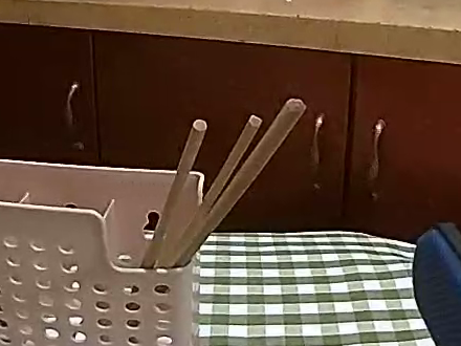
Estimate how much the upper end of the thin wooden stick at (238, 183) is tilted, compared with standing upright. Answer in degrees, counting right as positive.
30

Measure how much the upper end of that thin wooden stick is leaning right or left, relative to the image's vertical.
Right by 38°

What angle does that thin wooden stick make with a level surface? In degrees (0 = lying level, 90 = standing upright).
56°

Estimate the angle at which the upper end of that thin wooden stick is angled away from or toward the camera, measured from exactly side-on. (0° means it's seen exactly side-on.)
Toward by 39°

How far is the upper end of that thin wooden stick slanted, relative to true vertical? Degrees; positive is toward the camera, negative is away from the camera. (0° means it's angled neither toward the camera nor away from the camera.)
20

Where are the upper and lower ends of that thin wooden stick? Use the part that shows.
(302, 101) and (174, 264)

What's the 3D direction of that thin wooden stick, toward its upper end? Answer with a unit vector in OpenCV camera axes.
(0.48, -0.63, -0.61)

